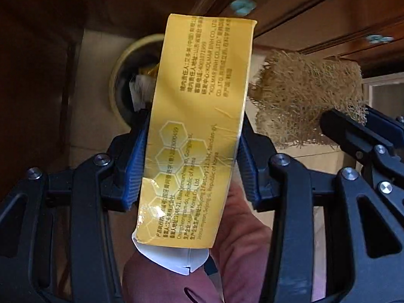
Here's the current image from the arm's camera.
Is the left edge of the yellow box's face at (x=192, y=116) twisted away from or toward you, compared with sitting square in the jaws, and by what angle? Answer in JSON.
{"direction": "away", "degrees": 3}
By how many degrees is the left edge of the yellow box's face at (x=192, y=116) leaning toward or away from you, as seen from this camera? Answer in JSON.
{"direction": "away", "degrees": 3}
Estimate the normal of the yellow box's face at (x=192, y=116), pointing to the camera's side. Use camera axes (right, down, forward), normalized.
[-0.01, 0.23, -0.97]
